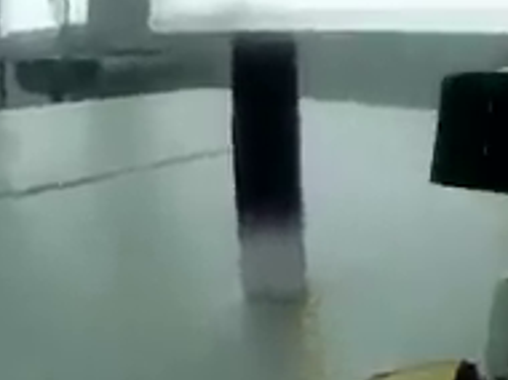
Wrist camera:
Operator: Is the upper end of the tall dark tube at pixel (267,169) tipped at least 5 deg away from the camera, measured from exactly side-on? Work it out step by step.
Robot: Ends: upper (265,35); lower (278,302)
Axis, lower to upper (right, down, forward): x=-0.05, y=-0.96, z=-0.26
Result: No.
